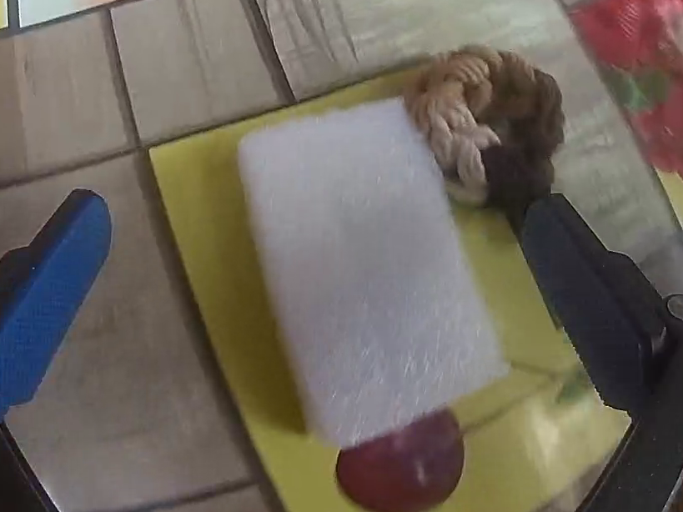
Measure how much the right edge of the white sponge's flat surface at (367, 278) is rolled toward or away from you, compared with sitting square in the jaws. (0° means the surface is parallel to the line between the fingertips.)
Away by 6 degrees
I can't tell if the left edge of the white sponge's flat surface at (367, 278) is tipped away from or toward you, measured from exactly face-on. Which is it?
Toward
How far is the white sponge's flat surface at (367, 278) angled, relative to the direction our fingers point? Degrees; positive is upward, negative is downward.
45
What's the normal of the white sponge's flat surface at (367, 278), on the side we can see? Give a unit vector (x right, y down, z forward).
(0.17, -0.14, -0.98)
